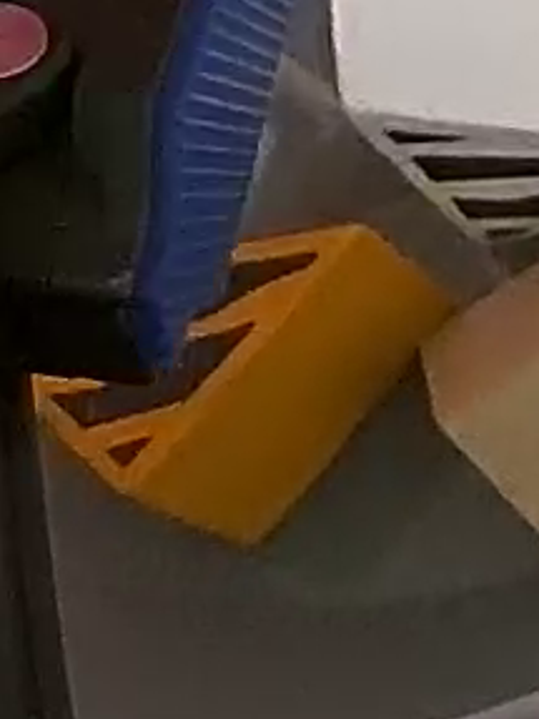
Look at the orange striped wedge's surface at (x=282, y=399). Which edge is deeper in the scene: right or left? right
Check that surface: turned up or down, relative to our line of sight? down
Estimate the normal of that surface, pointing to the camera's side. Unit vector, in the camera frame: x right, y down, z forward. (0.59, 0.55, -0.59)
